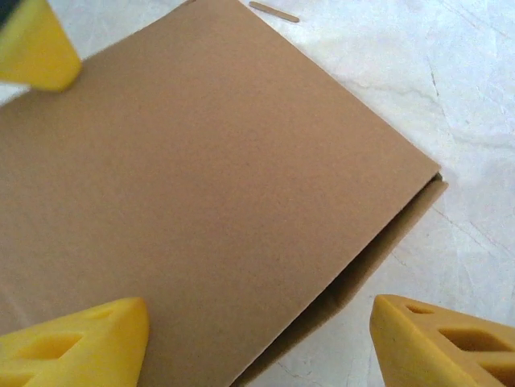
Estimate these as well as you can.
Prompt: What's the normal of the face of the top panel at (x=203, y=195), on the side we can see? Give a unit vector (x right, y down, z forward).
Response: (0.04, -0.37, -0.93)

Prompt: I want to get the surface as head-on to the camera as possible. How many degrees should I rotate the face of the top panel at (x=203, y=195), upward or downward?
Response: turn it 21 degrees down

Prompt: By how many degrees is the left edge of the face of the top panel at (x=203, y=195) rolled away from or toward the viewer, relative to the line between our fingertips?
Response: 2 degrees toward

